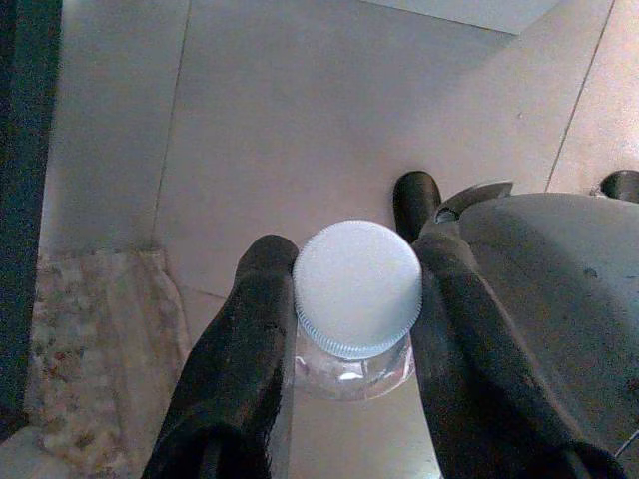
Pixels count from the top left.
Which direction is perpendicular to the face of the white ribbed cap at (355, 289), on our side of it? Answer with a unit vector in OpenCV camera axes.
(-0.01, -0.20, -0.98)
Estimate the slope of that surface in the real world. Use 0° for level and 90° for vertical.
19°
